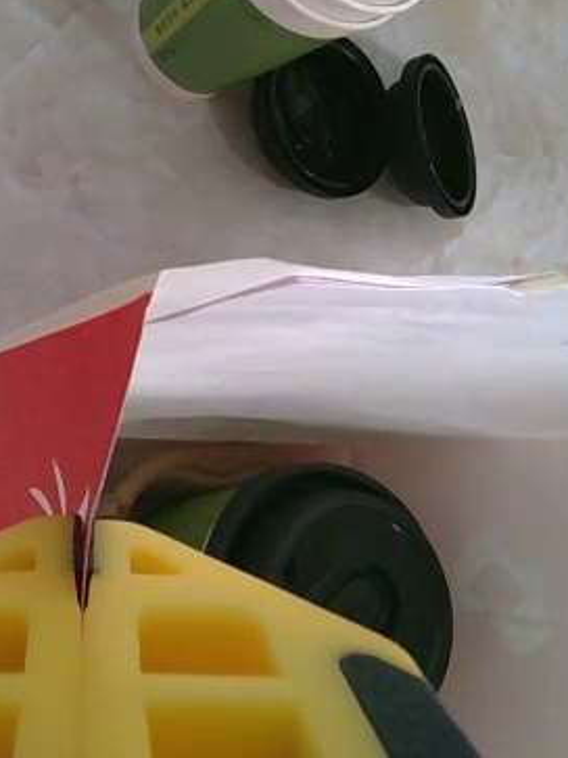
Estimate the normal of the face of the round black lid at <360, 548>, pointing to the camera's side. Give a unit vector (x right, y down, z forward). x=0.60, y=0.06, z=-0.80
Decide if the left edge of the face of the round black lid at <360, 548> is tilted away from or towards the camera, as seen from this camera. Towards.
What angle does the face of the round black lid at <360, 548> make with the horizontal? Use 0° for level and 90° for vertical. 8°.
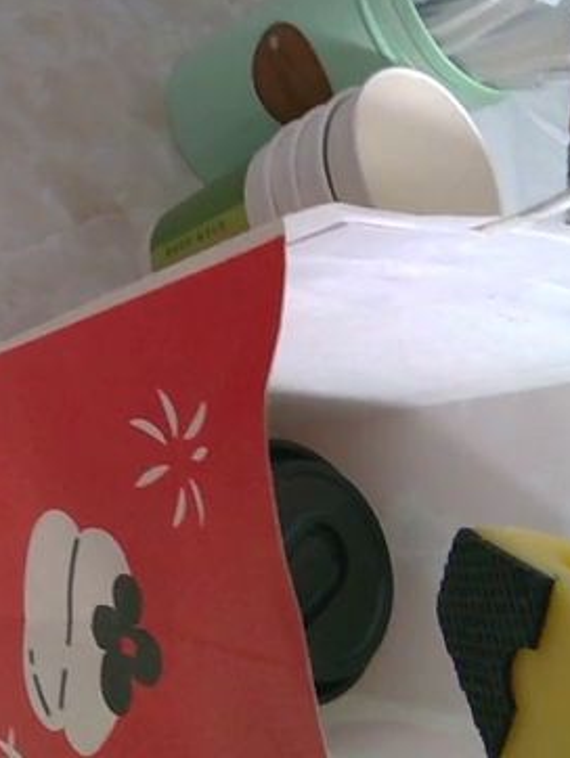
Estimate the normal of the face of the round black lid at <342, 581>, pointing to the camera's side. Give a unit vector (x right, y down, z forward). x=0.65, y=-0.16, z=-0.74
